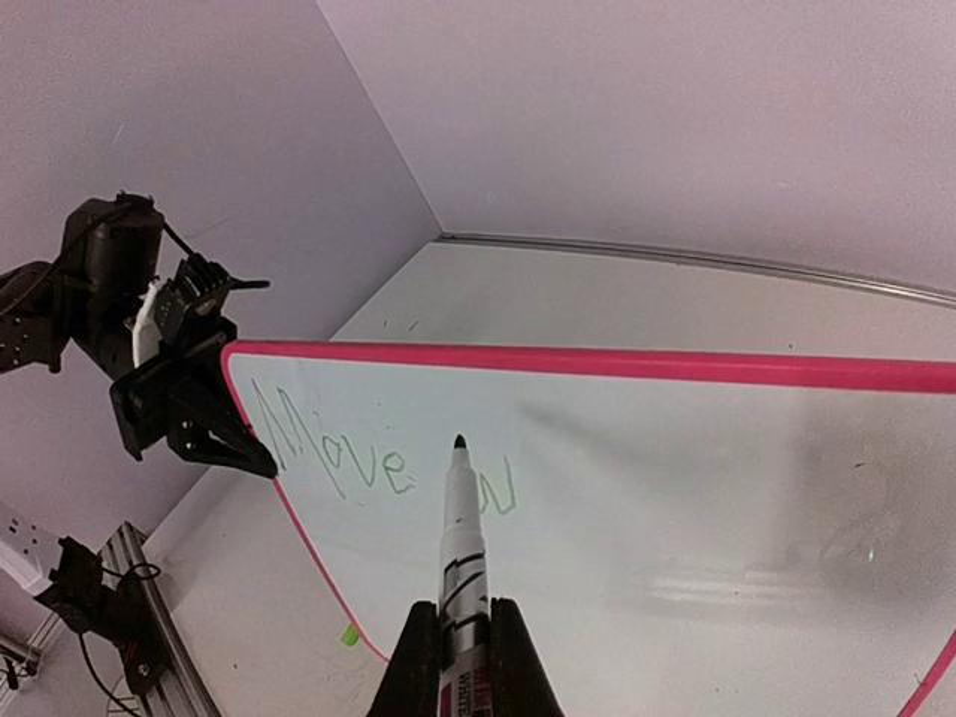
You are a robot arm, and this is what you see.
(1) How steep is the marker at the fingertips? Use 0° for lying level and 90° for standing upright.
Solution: 17°
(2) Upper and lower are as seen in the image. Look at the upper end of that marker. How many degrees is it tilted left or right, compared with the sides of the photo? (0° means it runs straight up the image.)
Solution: 1° left
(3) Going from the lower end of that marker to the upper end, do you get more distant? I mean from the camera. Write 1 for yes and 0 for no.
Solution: 1
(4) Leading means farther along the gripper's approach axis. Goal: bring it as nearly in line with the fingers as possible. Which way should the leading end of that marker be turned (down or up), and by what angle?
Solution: turn it 4° up
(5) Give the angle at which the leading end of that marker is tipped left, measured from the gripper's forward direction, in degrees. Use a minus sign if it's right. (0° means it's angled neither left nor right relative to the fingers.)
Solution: 1
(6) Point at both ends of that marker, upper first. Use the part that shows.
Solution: x=461, y=435 and x=465, y=716
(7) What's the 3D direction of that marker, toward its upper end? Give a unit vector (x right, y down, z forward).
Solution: [-0.04, -0.38, 0.92]
